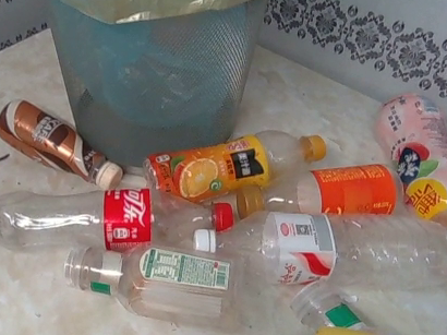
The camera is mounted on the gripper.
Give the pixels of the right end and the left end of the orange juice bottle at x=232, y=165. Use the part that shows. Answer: x=325, y=145 and x=147, y=183
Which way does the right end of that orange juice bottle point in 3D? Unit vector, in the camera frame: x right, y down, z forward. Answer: [0.90, -0.19, 0.40]
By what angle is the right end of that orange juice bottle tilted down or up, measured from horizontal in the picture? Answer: Up by 12 degrees.
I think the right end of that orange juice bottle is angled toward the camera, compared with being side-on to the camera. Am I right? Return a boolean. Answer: False
